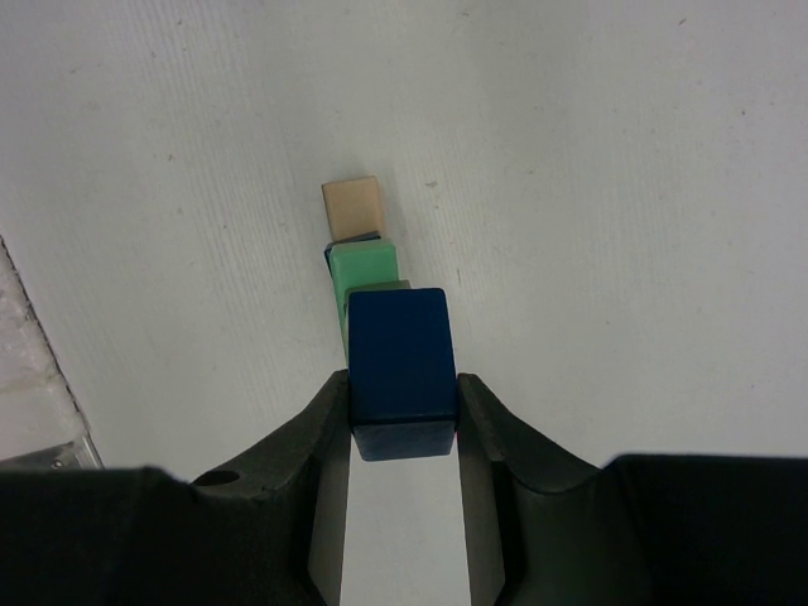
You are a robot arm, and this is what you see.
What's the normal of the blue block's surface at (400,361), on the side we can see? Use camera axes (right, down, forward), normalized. [0.01, -0.48, -0.88]
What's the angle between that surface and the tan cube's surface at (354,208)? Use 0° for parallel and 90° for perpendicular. 42°
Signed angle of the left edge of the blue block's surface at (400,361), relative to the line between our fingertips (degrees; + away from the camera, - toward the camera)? -2
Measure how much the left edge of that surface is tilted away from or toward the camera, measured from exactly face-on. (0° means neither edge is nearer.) 0°
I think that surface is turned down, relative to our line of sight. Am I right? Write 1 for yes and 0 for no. 0
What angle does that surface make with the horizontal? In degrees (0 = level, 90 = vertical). 43°
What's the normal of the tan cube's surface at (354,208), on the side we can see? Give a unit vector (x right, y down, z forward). [0.06, 0.22, -0.97]
